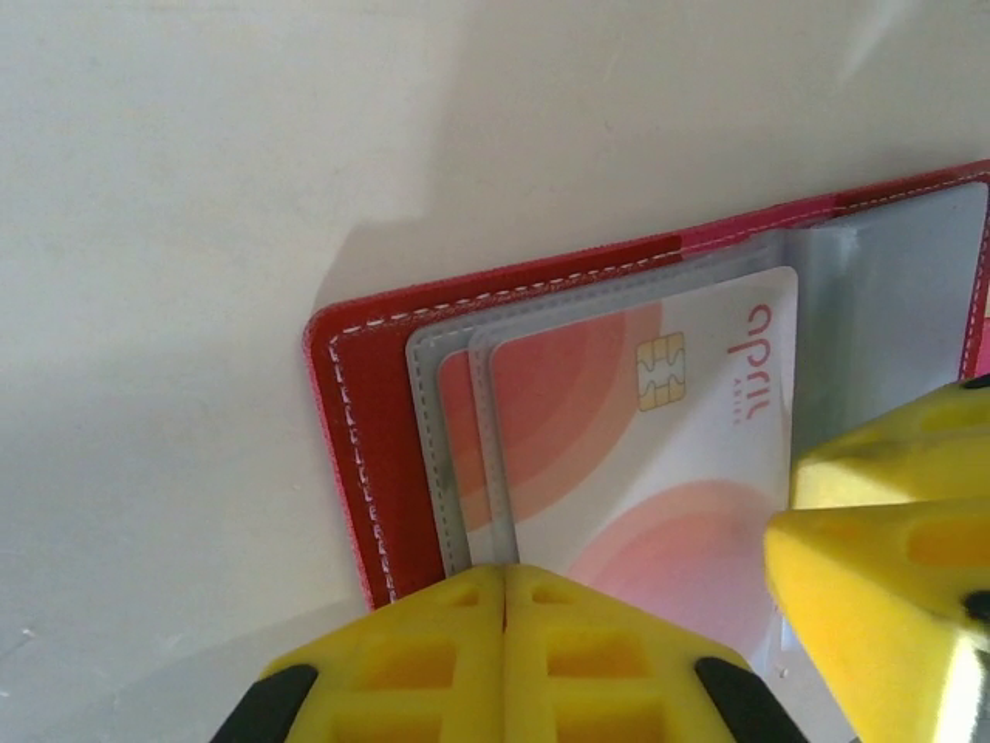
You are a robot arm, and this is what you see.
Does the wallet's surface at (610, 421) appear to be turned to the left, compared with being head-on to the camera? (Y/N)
N
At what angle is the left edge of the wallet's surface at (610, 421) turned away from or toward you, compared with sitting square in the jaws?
26 deg toward
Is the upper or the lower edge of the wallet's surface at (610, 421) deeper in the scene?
lower
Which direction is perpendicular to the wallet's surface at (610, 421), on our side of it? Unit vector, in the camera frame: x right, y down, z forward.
[0.43, 0.25, -0.87]
